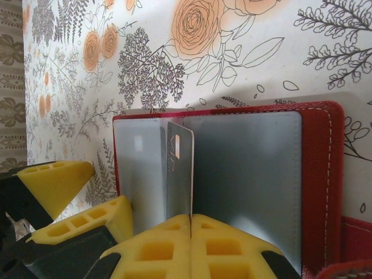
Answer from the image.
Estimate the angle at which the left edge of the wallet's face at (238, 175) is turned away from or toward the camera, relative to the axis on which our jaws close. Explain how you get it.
Normal (right, down, forward): x=-0.73, y=0.07, z=-0.68
Line between the fingertips: x=1.00, y=-0.02, z=-0.01
Result: away by 46 degrees
